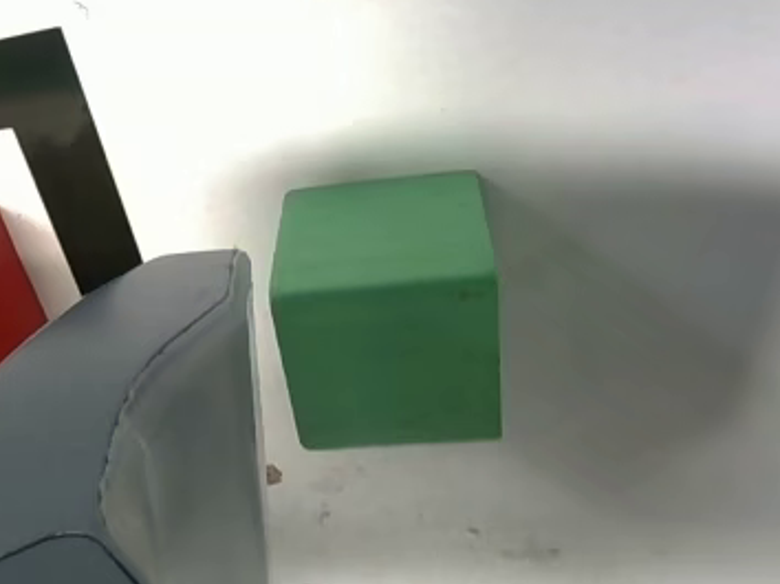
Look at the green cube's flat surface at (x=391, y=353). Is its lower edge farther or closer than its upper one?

Farther.

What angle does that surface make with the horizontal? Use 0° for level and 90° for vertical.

1°.

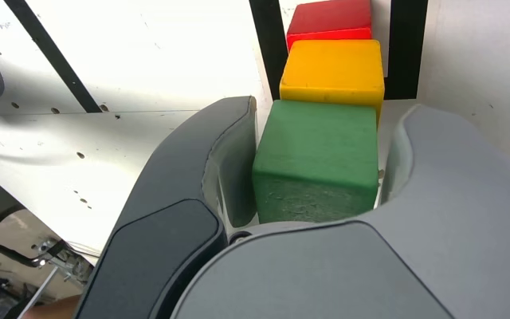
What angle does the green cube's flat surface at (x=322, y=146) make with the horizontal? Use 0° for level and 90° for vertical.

85°.

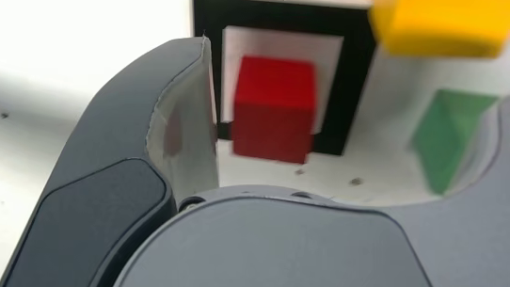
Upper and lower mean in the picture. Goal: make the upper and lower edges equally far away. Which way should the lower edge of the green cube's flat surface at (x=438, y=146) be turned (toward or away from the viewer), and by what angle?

Turn it 3° away from the viewer.

